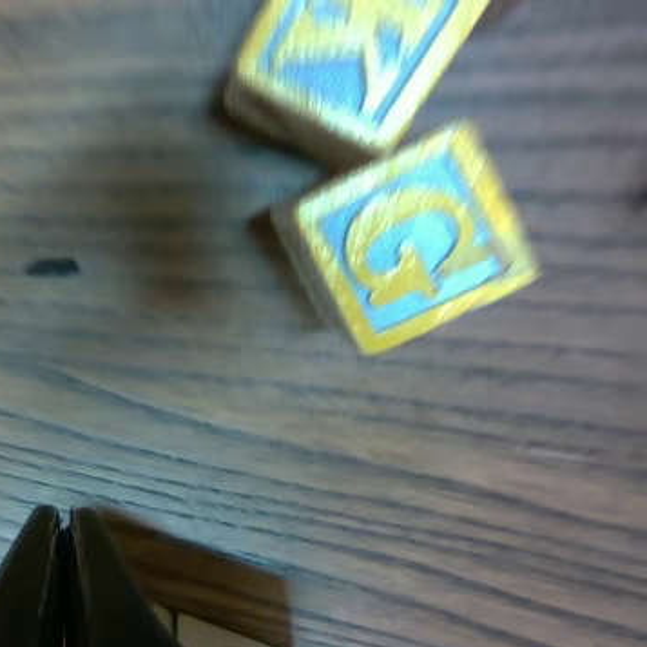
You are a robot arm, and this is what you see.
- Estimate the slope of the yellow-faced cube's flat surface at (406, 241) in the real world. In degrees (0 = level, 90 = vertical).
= 0°
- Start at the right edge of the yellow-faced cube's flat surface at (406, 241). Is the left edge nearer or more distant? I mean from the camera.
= Nearer
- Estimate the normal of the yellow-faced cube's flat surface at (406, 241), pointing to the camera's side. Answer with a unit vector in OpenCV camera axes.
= (0.20, 0.18, -0.96)
